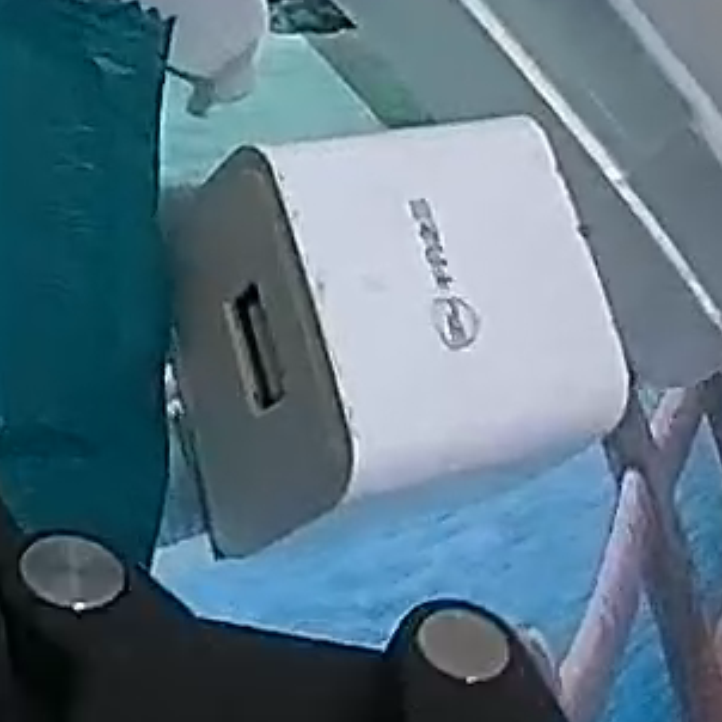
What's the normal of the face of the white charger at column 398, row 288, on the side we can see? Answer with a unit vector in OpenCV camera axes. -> x=0.59, y=-0.38, z=-0.71
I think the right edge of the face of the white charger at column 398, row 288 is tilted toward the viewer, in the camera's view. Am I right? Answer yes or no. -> no
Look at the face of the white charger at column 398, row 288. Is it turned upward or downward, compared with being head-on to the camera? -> up
